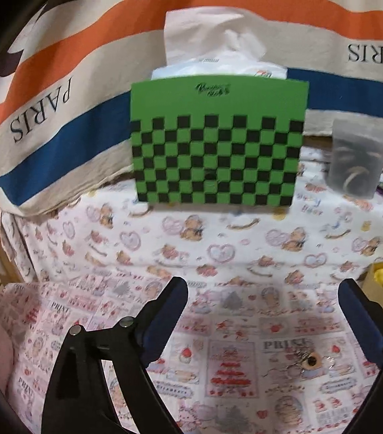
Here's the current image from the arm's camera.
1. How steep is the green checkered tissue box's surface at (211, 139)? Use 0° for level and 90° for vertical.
86°
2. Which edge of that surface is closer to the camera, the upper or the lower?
the upper edge
